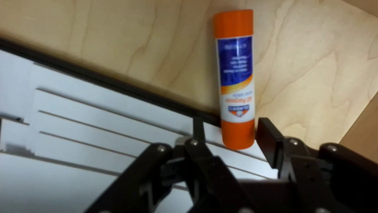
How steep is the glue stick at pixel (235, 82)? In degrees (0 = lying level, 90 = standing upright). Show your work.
Ends: lower (240, 149); upper (231, 10)
Axis, upper to lower (right, down, forward): [0.15, 0.92, 0.37]
Up: [0.10, 0.41, -0.90]
Result: 4 degrees
